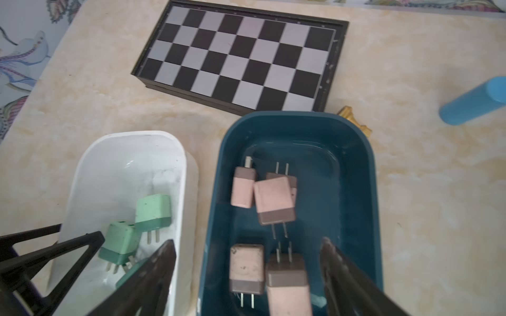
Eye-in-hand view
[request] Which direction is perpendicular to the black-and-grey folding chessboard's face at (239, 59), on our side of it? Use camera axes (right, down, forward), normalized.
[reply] x=-0.16, y=-0.27, z=-0.95
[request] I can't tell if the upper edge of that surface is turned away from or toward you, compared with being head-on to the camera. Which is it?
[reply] away from me
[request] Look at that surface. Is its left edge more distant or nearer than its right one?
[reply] more distant
